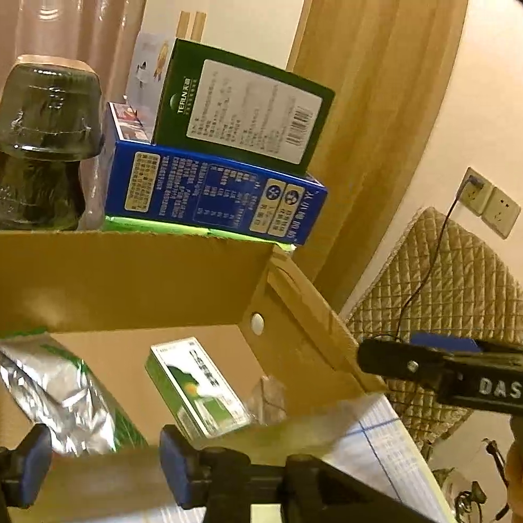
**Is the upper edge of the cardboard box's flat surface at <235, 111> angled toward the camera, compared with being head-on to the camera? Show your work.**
Normal (right, down, forward): x=0.36, y=0.57, z=-0.74
Result: yes

